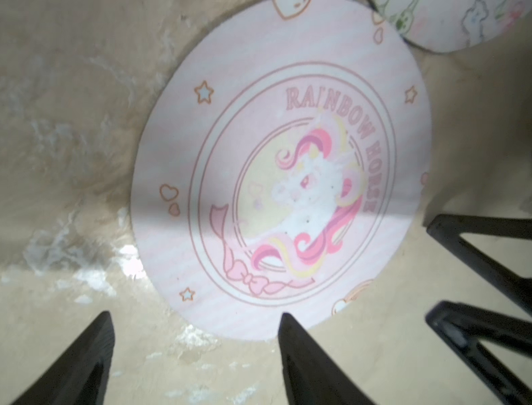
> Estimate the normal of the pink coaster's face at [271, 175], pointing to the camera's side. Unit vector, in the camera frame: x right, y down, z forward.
[0.46, 0.33, -0.82]
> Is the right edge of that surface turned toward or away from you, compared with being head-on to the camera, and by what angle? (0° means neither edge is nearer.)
away by 30 degrees
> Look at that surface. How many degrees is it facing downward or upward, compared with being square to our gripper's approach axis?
up by 8 degrees
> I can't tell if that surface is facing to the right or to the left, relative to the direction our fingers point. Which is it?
right
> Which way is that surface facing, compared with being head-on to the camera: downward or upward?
down
